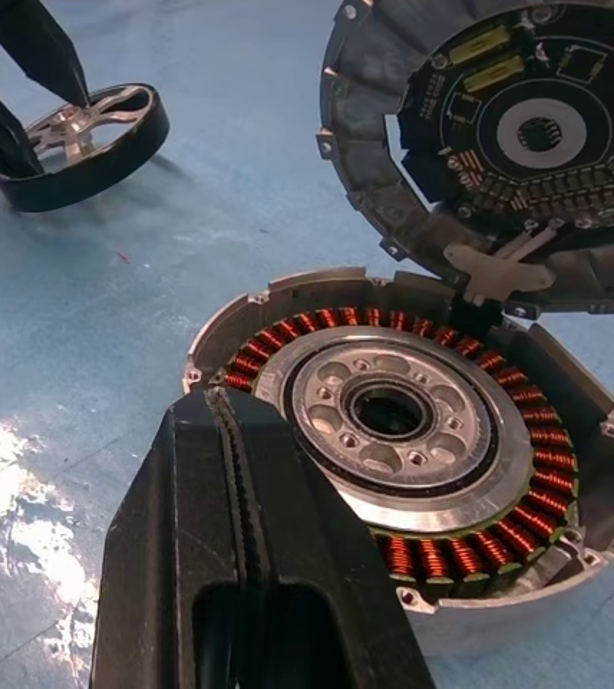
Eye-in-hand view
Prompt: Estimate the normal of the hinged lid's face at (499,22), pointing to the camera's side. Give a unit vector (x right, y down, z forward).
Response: (-0.41, 0.72, -0.56)

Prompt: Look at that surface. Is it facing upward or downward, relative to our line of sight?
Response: down

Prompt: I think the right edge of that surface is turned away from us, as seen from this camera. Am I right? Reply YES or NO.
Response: NO

